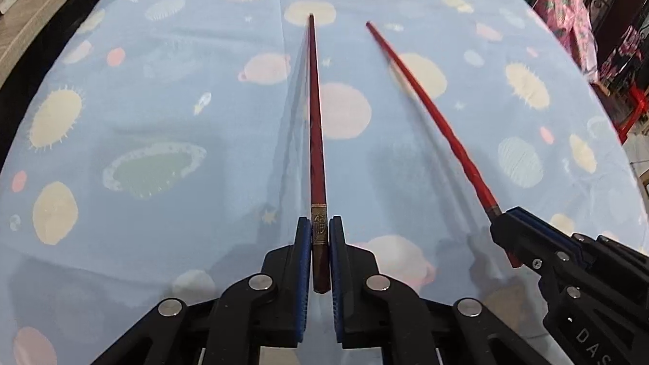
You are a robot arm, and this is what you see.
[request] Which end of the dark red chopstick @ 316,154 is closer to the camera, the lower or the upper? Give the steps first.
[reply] Ends: upper 311,14; lower 323,294
Axis, lower to upper (right, down, forward): (-0.05, -0.79, 0.61)
Result: Lower.
